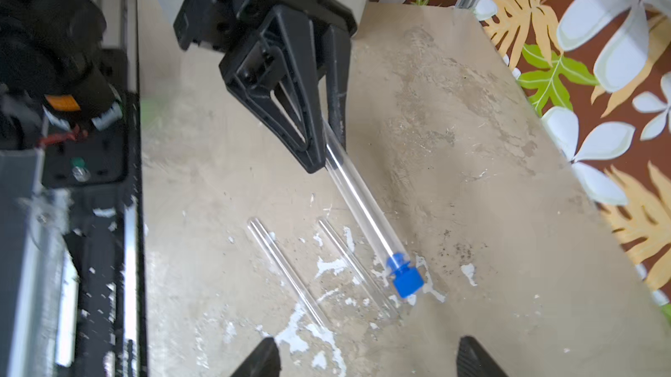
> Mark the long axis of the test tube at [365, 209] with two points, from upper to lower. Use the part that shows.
[317, 126] and [415, 293]
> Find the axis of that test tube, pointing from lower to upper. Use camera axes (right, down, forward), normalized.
[-0.48, -0.81, 0.33]
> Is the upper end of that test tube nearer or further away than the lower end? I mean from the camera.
further away
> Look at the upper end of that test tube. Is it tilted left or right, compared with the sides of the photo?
left
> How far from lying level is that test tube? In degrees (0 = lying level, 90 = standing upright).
0°
